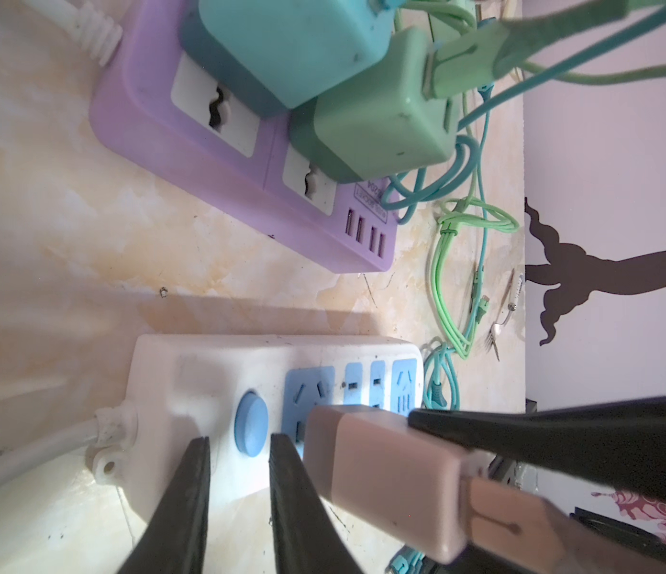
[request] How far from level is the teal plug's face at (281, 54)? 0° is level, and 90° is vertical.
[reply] 88°
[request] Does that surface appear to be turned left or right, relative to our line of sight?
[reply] left
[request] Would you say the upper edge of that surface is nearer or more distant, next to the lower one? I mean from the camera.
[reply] nearer
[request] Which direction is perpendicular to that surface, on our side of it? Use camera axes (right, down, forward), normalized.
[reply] [-0.20, 0.96, -0.19]
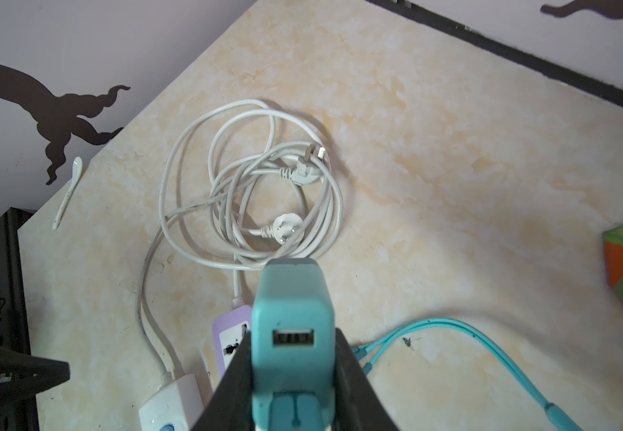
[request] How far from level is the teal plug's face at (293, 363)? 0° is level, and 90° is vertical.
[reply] 29°
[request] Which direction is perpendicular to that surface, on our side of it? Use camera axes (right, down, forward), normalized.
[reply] [0.09, 0.06, -0.99]
